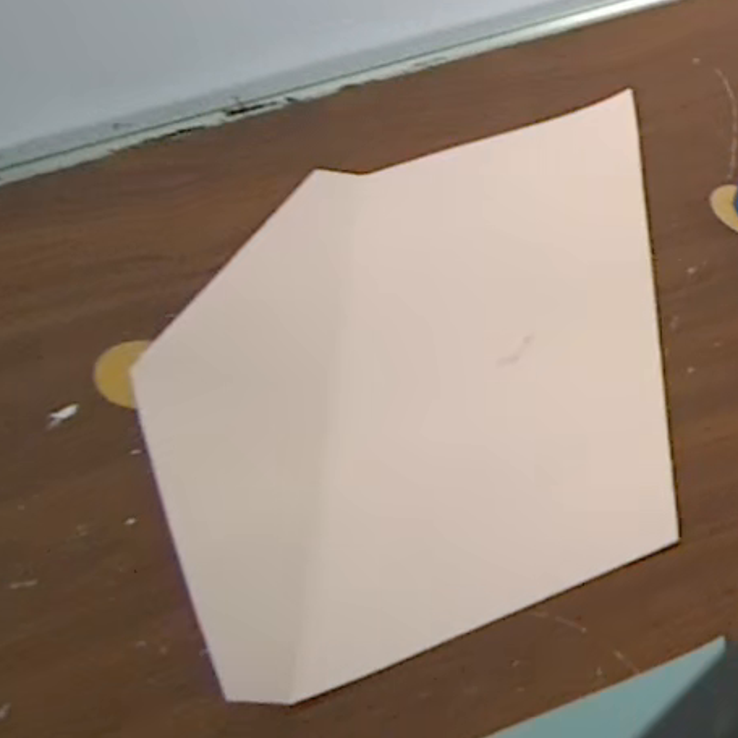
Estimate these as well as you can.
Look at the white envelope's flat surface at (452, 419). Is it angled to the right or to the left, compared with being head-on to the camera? Left
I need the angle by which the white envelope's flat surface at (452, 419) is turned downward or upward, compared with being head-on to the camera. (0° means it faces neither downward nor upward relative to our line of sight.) 36 degrees up
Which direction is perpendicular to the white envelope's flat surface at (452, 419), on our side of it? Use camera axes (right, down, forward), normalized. (-0.44, -0.57, -0.70)
